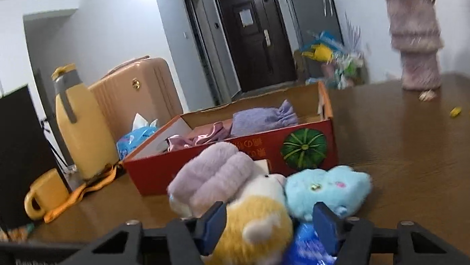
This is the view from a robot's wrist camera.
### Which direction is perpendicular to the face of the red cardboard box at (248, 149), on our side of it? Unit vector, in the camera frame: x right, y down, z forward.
[-0.24, 0.42, -0.88]

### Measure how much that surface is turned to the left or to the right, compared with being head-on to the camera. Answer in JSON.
{"direction": "left", "degrees": 13}

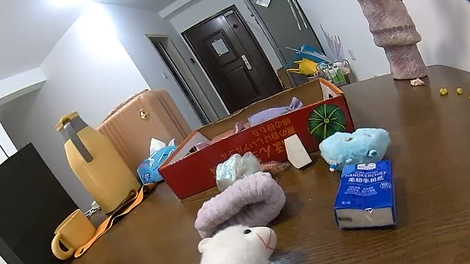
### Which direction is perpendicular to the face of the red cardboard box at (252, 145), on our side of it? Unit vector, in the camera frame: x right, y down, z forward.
[-0.14, 0.35, -0.92]

